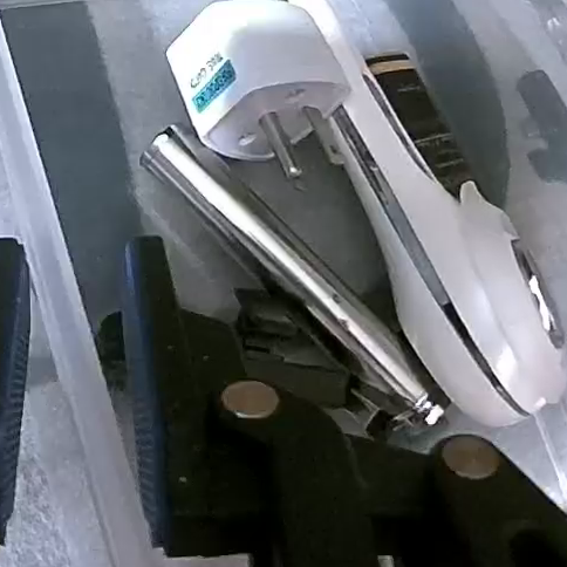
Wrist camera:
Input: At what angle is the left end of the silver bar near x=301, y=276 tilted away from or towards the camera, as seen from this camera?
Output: towards the camera by 2 degrees
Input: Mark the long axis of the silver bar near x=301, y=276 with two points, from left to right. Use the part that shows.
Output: x=155, y=137 and x=444, y=415
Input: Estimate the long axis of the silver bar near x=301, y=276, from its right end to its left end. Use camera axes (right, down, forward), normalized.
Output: (-0.72, -0.69, -0.02)
